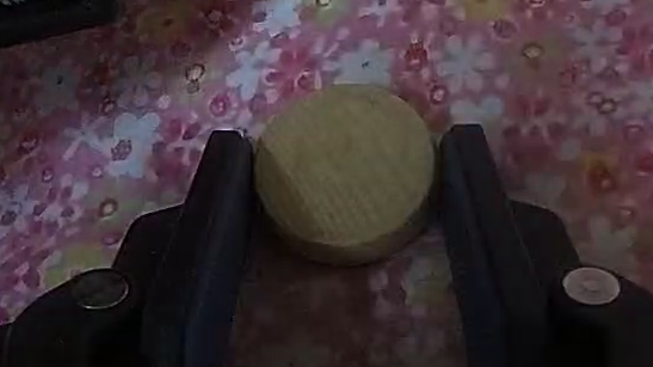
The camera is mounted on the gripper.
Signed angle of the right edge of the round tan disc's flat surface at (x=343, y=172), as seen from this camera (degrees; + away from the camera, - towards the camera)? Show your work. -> Normal (right, down, forward): [-0.14, -0.44, -0.89]
Result: -8
